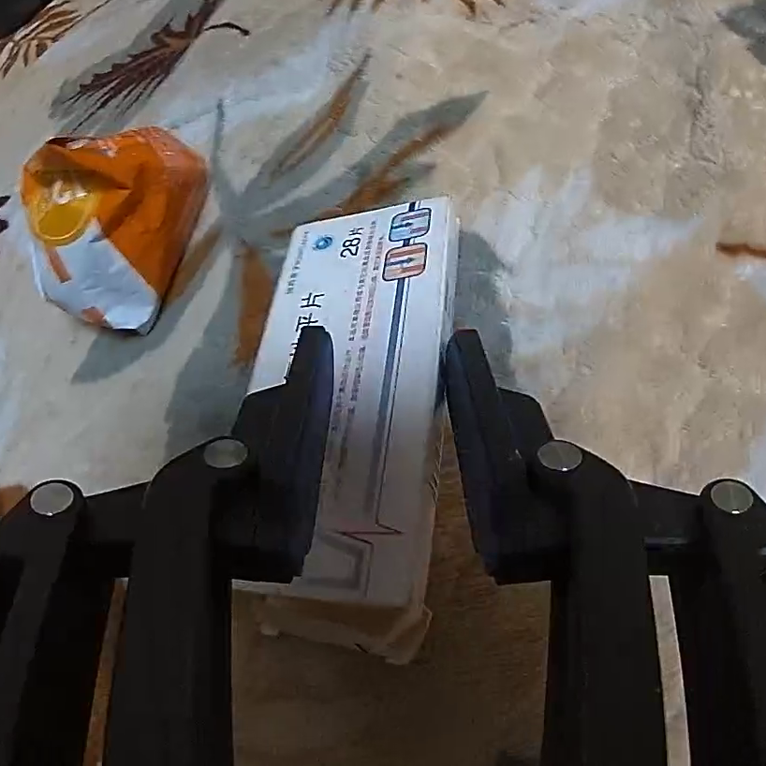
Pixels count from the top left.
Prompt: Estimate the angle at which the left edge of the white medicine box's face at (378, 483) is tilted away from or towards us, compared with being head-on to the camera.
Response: 21 deg away

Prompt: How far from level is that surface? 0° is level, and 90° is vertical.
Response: 5 deg

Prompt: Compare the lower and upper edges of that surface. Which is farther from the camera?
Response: Upper

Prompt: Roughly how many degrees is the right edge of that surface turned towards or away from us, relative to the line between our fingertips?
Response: 20 deg towards

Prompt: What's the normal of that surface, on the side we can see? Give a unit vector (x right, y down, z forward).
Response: [-0.35, -0.41, -0.84]

